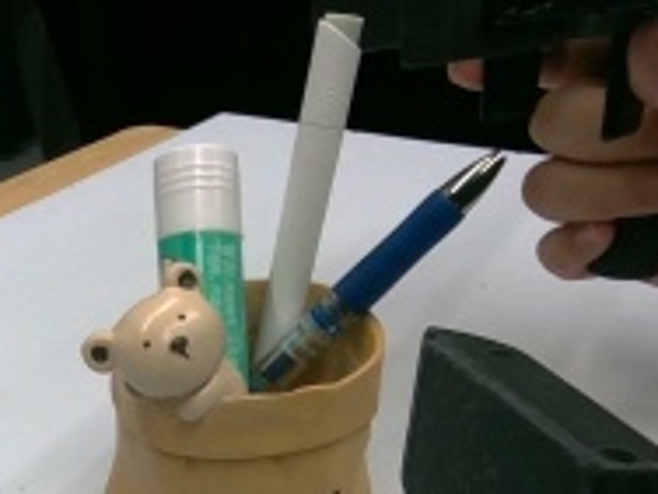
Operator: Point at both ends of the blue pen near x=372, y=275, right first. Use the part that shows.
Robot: x=501, y=155 and x=259, y=382
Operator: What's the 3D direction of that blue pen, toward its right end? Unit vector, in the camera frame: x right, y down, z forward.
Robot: x=0.69, y=-0.69, z=-0.22
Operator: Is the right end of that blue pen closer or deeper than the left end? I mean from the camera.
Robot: Closer.
